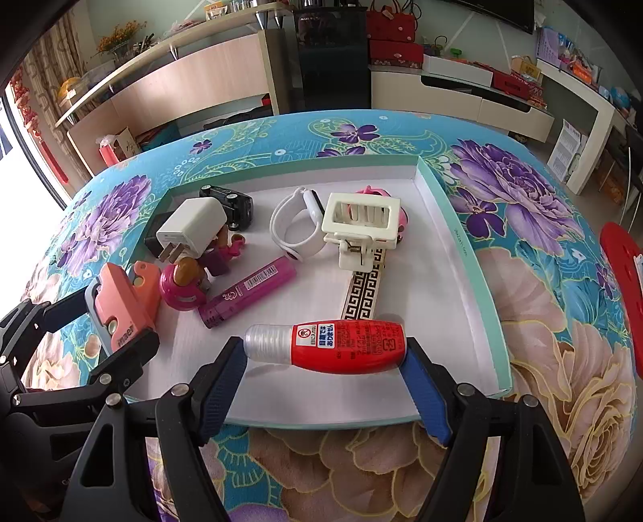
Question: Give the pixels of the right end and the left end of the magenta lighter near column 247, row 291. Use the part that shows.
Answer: column 293, row 262 and column 203, row 321

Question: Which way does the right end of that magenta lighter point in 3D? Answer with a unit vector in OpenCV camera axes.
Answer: [0.81, -0.52, 0.27]

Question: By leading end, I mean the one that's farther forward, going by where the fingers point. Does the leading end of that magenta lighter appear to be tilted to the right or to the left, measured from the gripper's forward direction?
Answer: Right.

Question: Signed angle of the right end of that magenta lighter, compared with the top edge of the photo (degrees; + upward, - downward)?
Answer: 33

